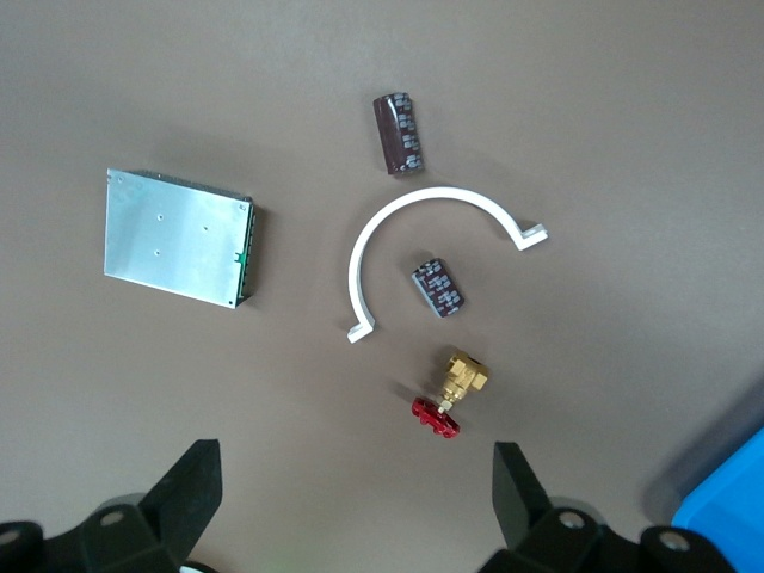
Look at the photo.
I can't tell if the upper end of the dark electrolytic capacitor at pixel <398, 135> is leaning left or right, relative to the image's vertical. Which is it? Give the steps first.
Ends: upper <391, 94>; lower <405, 174>
Result: Left
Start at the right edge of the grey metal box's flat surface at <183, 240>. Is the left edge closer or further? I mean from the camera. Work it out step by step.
Normal (right, down, forward): [-0.11, 0.26, -0.96]
Result: Further
